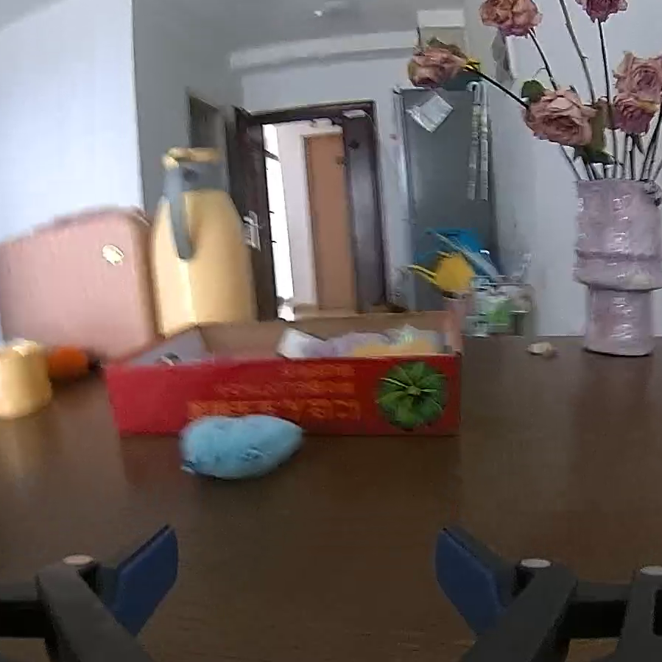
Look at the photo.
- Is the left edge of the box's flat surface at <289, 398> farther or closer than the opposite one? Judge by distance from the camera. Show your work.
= Normal (right, down, forward): (-0.16, 0.26, -0.95)
Result: Farther
